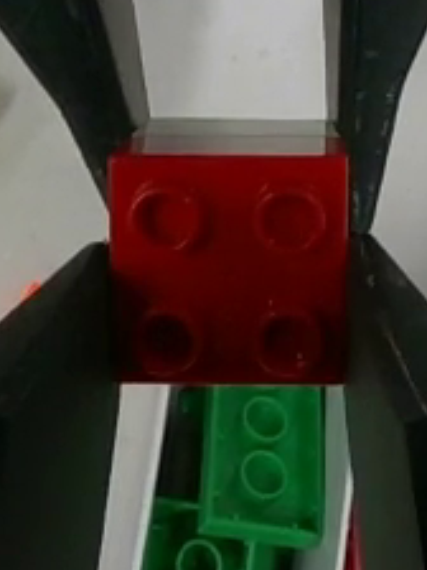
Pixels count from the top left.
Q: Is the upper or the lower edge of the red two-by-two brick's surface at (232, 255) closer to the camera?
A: the upper edge
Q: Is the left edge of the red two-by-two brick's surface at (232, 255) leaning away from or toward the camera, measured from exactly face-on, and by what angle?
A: away from the camera by 3°
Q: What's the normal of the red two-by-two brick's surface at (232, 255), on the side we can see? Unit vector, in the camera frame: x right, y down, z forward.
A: x=-0.07, y=0.18, z=-0.98
